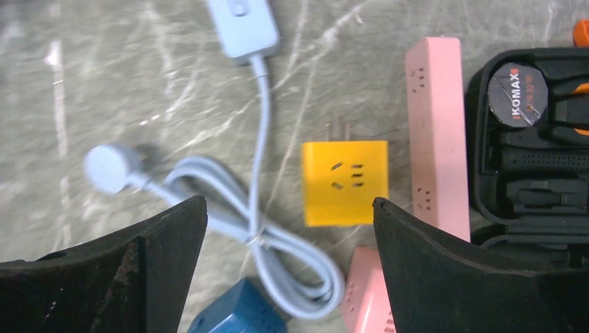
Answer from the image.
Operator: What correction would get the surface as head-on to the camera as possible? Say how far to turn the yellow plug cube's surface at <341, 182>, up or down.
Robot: Turn it 4 deg up
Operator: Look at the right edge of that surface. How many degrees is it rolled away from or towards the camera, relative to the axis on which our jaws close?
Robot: 3 deg away
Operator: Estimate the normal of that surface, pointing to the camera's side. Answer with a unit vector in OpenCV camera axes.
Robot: [0.02, 0.02, -1.00]
